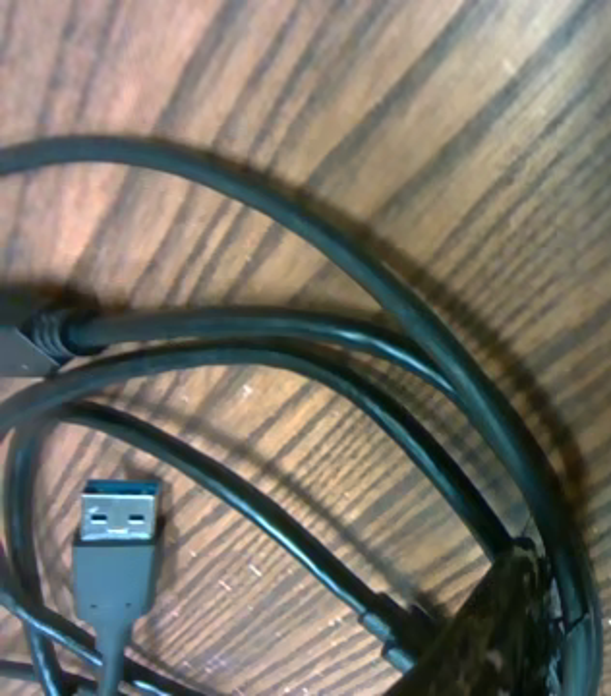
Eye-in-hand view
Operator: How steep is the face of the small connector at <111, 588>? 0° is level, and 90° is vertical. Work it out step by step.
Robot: Normal (right, down, forward): x=-0.07, y=0.57, z=-0.82
Up: x=-0.61, y=0.42, z=-0.67
Result: 34 degrees
